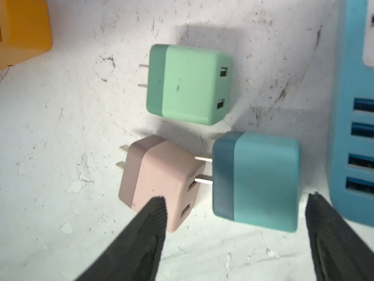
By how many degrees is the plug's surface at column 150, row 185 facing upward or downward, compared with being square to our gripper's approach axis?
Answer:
24 degrees up.
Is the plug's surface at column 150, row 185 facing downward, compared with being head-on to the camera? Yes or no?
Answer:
Yes.
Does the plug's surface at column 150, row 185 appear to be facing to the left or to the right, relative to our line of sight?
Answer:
Left.
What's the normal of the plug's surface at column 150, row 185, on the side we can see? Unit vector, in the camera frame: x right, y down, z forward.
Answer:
[-0.52, 0.26, -0.82]
